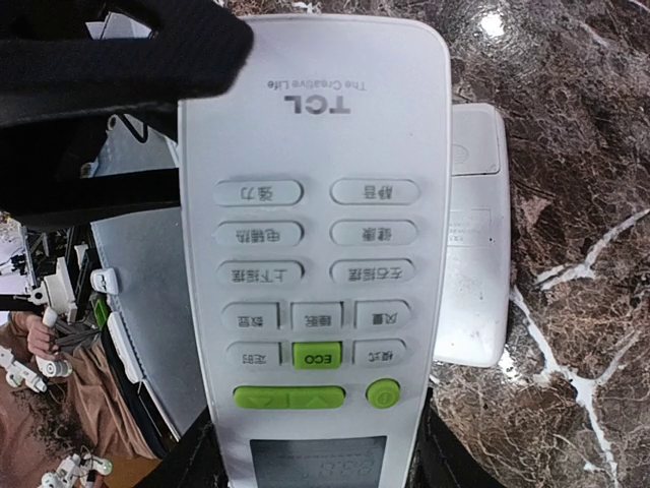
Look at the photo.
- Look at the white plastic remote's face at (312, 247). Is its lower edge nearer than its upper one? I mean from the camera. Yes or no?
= No.
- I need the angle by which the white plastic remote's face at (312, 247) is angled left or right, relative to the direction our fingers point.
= Right by 1 deg.
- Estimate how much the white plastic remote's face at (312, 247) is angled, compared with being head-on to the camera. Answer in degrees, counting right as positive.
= 1
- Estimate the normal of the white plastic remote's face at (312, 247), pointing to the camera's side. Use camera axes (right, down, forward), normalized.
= [0.04, 0.23, -0.97]
